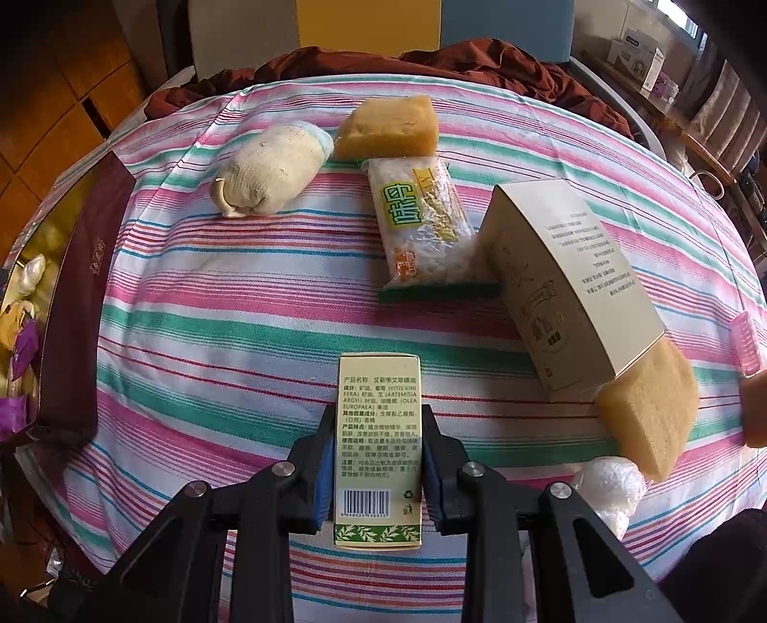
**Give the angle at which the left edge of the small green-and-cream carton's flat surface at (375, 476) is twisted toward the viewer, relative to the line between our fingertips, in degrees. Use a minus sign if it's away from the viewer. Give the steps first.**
Normal (right, down, forward): (-0.03, -0.40, -0.91)
Line between the fingertips: (1.00, 0.00, 0.02)
Result: -3

